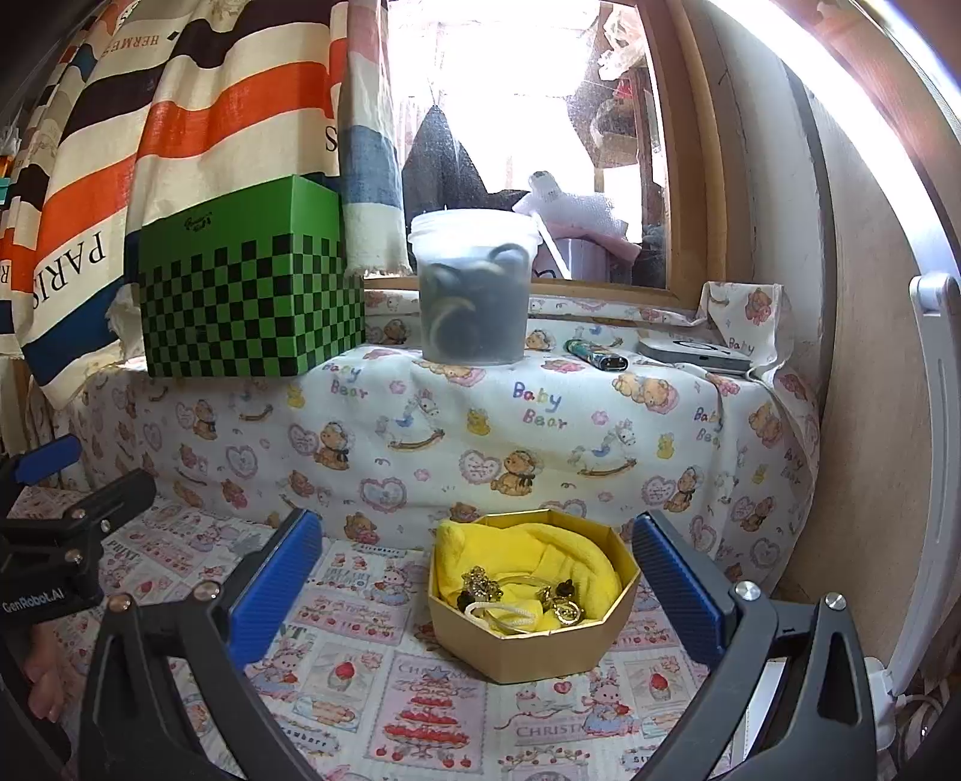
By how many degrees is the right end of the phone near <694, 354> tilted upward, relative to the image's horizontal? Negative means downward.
-10

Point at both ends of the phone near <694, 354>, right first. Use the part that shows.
<751, 365> and <636, 345>

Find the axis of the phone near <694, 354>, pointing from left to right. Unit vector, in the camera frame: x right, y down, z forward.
(0.95, 0.12, -0.27)

